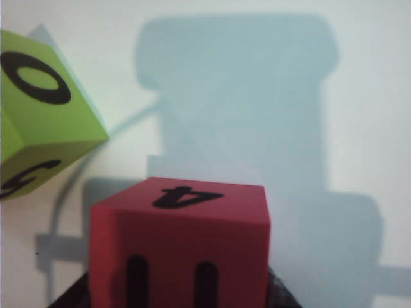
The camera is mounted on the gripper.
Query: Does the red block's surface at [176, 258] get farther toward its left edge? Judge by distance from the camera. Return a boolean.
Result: true
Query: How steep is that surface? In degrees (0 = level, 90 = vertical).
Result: 2°
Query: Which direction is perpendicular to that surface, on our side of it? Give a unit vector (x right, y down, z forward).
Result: [-0.15, 0.07, -0.99]
